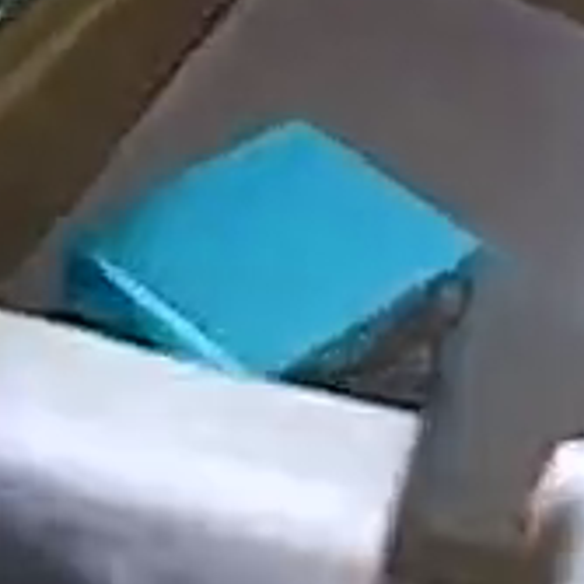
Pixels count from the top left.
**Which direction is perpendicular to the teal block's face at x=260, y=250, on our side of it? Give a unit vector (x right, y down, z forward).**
x=0.11, y=-0.74, z=-0.67

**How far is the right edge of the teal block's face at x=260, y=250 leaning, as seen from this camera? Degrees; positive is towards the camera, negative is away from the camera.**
-8

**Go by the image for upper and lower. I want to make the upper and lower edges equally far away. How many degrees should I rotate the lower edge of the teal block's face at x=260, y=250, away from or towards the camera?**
turn it 49 degrees away from the camera

